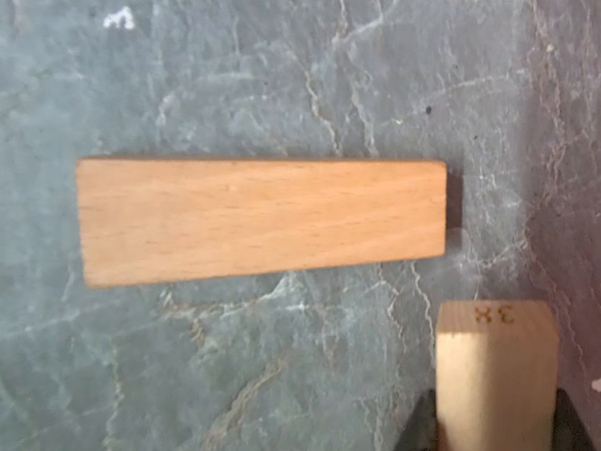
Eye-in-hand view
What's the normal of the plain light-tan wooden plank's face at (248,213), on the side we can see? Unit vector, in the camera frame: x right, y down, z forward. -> (-0.01, 0.17, -0.99)
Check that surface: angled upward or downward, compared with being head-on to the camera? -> down
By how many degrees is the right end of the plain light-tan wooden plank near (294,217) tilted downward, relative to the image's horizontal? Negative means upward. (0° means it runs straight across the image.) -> -2
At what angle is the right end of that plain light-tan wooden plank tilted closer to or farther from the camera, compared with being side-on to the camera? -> closer by 2 deg
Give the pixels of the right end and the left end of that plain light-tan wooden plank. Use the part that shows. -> (447,211) and (76,226)
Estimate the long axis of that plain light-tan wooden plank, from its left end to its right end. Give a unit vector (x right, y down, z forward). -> (1.00, -0.03, -0.01)
